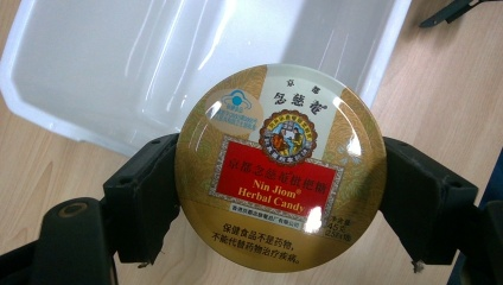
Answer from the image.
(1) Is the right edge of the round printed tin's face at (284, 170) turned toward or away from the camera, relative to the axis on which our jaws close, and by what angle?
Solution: Toward by 2 degrees.
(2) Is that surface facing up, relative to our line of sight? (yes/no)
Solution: No.
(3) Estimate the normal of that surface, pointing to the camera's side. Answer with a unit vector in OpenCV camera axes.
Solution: (-0.03, 0.09, -1.00)
